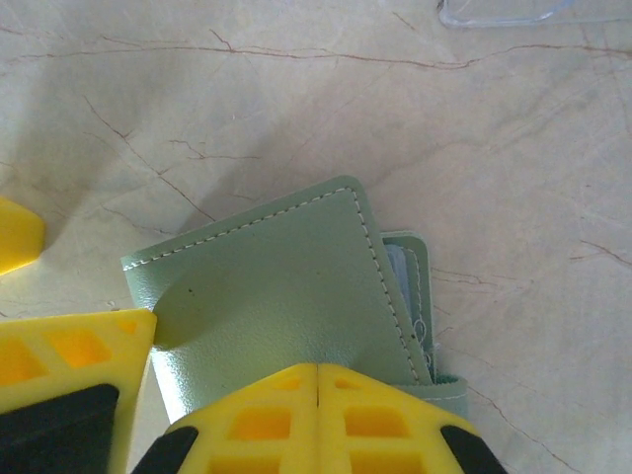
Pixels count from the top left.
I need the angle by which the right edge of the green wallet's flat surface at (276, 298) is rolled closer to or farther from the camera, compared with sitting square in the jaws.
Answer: 5° closer
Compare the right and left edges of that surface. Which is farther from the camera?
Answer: Left
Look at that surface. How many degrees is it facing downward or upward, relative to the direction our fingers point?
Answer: 22° up
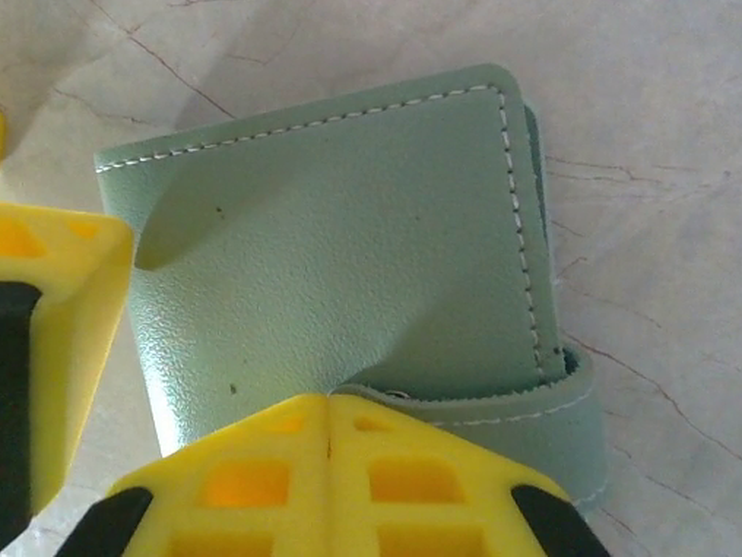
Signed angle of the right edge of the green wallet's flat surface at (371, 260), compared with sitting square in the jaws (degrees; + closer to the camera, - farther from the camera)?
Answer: 15
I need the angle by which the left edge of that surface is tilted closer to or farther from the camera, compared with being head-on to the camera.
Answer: 11° farther
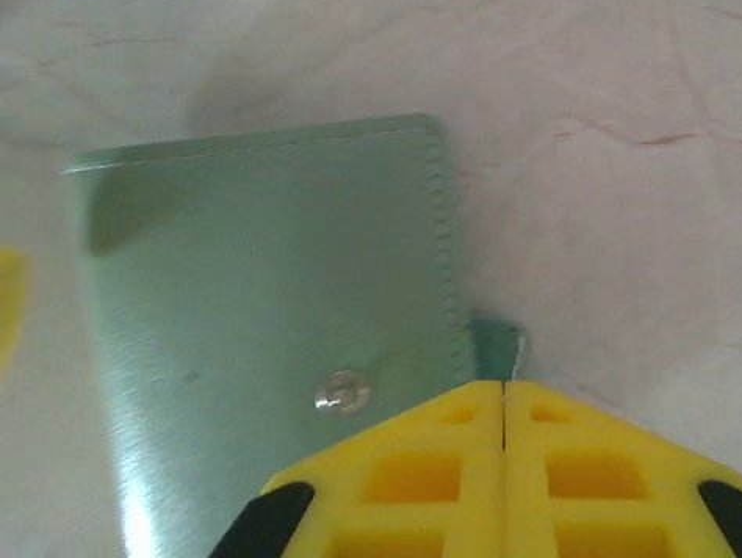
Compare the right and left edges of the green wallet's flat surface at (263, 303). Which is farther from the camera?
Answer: Left
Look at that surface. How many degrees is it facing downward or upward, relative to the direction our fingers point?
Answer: 25° up
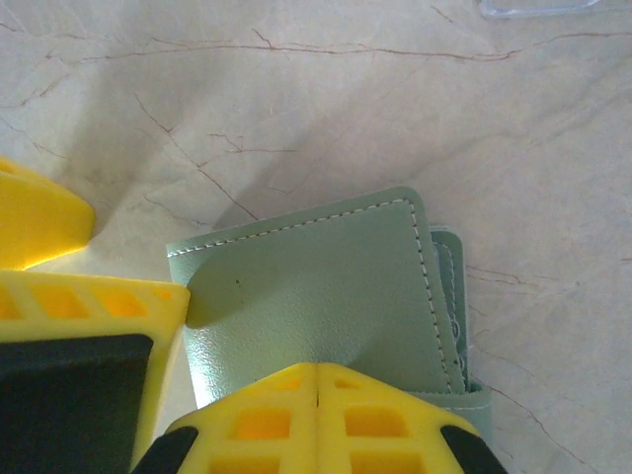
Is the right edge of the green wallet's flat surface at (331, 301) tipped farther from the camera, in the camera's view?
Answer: No
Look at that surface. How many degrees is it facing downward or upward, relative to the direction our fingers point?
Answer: 22° up
